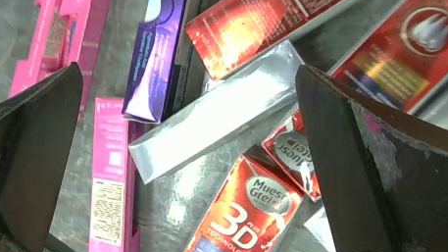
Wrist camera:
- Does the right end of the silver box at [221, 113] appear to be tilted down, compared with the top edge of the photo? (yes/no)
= no
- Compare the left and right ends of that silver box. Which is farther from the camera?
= the left end
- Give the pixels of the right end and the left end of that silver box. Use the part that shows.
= [303, 60] and [136, 168]
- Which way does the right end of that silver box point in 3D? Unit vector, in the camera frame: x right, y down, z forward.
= (0.81, -0.50, -0.31)
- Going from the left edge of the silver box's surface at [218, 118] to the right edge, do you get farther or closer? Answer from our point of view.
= closer
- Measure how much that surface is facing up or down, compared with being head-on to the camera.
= 4° down
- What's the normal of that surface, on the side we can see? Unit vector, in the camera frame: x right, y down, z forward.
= (-0.32, 0.08, -0.95)
